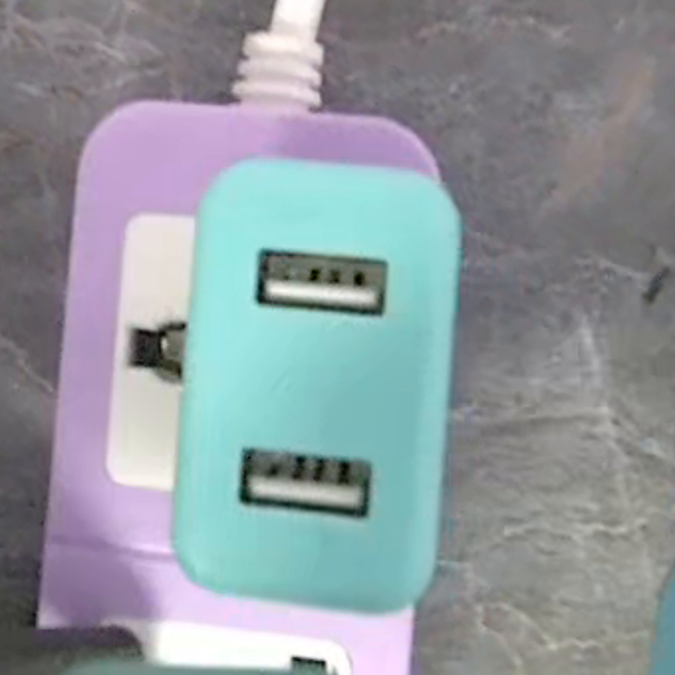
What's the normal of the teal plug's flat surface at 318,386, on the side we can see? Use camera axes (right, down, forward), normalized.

(-0.02, 0.02, -1.00)

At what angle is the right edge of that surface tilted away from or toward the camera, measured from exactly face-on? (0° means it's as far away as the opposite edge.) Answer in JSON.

{"direction": "toward", "degrees": 2}

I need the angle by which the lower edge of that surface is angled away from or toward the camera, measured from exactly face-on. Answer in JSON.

{"direction": "away", "degrees": 3}

